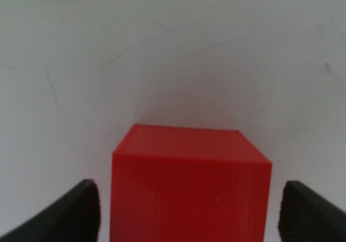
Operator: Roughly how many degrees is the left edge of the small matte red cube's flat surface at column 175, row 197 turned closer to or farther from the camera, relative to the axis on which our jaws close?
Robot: 2° closer to the camera
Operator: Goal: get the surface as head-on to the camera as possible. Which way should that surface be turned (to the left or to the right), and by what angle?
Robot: turn it 2° to the left
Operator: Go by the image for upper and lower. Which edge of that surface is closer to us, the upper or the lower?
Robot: the upper edge
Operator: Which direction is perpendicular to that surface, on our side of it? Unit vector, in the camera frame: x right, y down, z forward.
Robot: (0.03, 0.15, -0.99)
